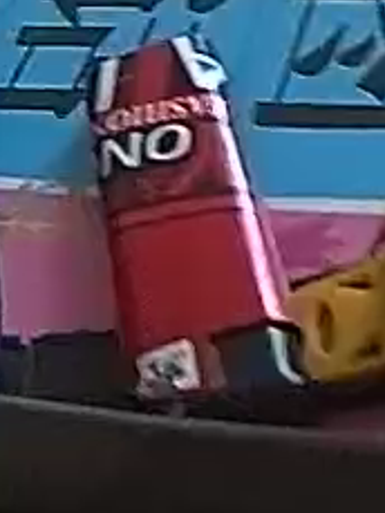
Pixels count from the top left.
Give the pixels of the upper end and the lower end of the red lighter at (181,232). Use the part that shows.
(142,42) and (223,420)

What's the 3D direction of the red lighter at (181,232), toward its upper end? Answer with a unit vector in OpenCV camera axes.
(-0.14, -0.68, 0.72)

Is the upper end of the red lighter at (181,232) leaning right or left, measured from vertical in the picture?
Left

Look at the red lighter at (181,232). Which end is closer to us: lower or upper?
Lower

